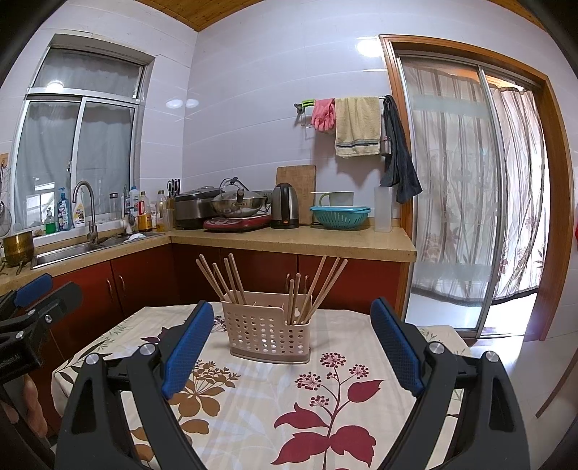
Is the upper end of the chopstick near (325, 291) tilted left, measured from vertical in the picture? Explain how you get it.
Ends: upper (347, 259); lower (303, 323)
Result: No

